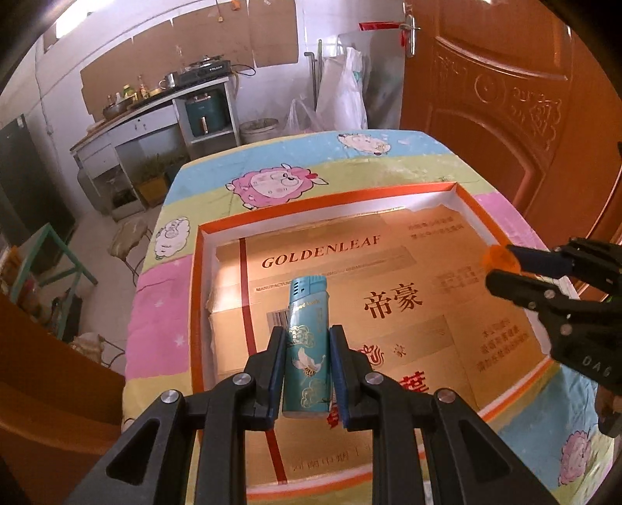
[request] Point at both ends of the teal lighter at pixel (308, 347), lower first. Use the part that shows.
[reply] (307, 418) and (308, 275)
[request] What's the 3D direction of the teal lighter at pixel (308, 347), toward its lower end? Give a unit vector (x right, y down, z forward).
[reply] [0.00, 0.77, -0.64]
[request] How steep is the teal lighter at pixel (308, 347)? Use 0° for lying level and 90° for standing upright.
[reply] 3°
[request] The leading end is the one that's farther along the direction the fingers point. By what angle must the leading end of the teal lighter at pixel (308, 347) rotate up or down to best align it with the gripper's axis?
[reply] turn it 39° down
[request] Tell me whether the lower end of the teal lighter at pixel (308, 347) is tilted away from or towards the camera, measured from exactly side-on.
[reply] towards the camera
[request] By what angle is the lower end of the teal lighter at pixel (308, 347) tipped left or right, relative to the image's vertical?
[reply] 0°
